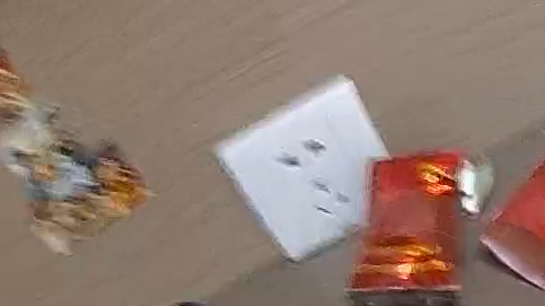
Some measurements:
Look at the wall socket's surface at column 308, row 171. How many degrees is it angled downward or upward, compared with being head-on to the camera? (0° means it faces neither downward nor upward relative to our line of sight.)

29 deg down

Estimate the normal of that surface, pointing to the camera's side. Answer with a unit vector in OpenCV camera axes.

x=-0.02, y=0.46, z=-0.89

